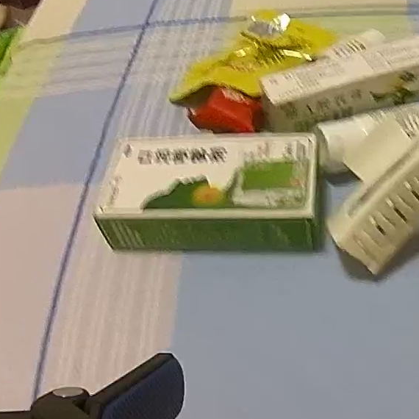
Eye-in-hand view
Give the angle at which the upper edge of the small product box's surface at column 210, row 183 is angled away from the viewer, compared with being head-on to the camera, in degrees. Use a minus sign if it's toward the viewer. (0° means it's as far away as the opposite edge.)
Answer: 40
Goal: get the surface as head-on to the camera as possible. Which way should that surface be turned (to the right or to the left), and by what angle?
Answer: turn it to the right by 15°
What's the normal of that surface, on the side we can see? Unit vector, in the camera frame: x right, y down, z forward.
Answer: (-0.21, -0.60, -0.77)
